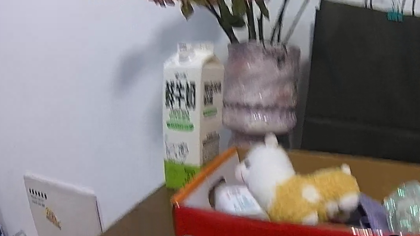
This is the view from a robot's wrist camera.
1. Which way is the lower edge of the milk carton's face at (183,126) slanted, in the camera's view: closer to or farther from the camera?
farther
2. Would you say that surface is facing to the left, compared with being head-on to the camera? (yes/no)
yes
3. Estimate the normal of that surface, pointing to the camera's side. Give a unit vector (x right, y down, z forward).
x=-0.50, y=0.13, z=-0.86
